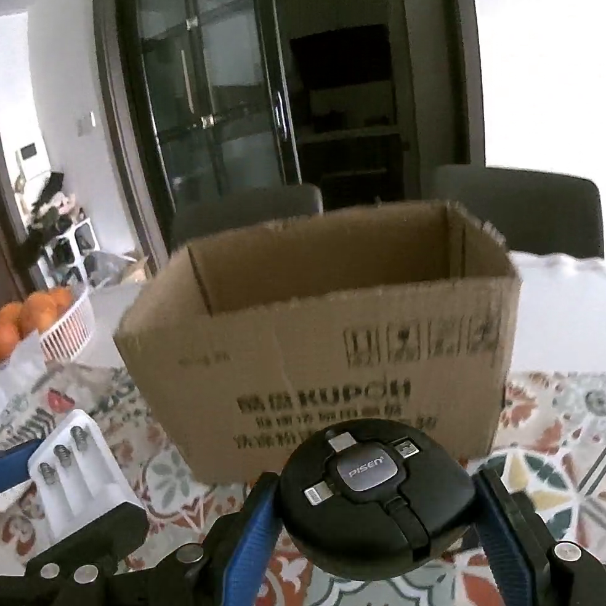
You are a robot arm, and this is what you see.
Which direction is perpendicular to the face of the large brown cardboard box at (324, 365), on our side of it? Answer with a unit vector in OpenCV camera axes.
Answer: (-0.09, 0.51, -0.86)
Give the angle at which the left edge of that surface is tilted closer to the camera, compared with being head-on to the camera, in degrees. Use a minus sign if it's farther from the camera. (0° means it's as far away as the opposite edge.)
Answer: -3
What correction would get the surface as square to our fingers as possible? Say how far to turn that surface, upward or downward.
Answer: turn it 27 degrees up
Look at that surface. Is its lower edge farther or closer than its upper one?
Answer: farther
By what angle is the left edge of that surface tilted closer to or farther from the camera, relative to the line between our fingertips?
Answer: 4 degrees closer
